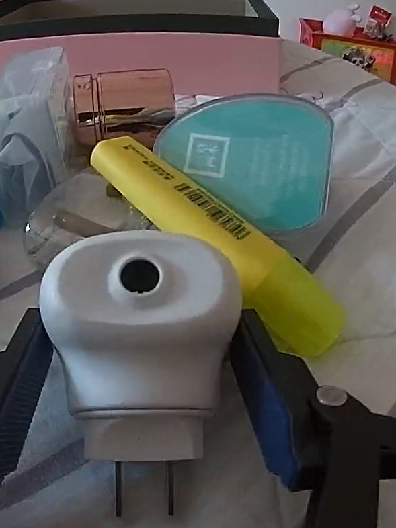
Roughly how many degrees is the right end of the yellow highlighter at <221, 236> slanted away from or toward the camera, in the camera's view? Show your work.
Ends: right <338, 336>; left <101, 139>
Axis, left to right (right, down, forward): x=0.72, y=0.64, z=-0.28
Result: Toward by 19°
